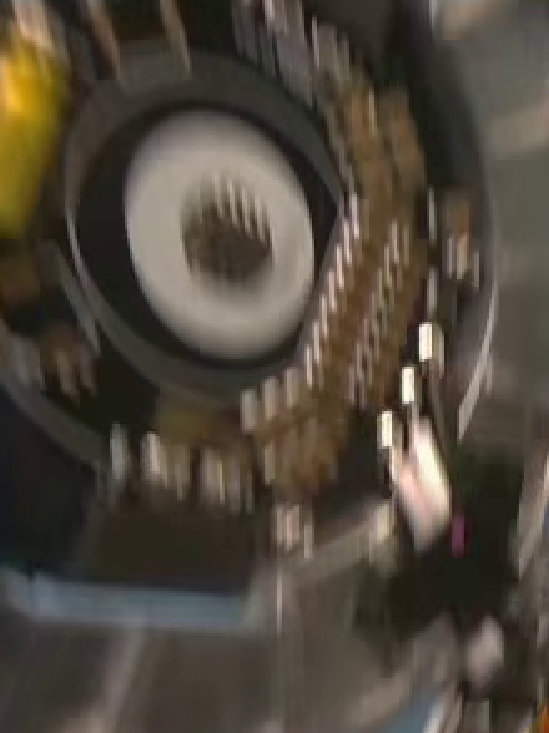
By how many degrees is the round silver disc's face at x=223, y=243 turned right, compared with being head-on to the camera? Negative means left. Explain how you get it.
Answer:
Normal (right, down, forward): (0.64, 0.10, -0.76)
Result: 38
